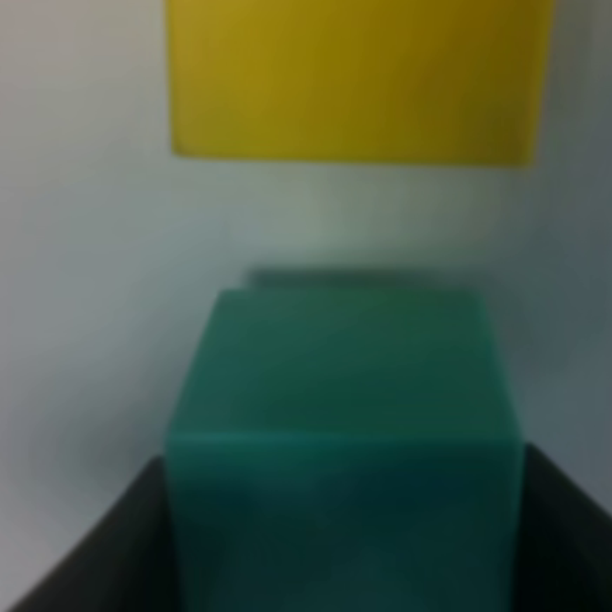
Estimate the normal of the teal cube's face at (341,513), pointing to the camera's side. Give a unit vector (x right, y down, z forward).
(-0.03, 0.35, -0.94)

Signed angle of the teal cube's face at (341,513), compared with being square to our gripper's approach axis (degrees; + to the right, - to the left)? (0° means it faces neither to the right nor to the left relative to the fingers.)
-4

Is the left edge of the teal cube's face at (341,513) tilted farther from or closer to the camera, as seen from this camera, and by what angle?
0°.

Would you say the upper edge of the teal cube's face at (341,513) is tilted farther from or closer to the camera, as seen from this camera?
Closer.

